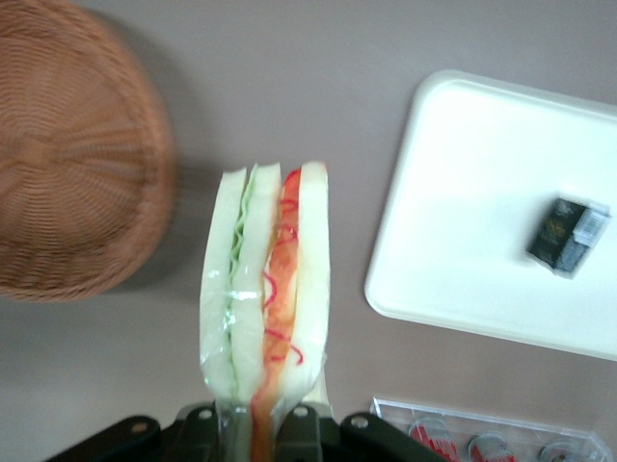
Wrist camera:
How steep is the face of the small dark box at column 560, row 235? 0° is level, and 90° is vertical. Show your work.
Normal (right, down, forward): x=-0.93, y=-0.33, z=-0.17
Up: x=-0.01, y=0.29, z=-0.96
Result: 85°
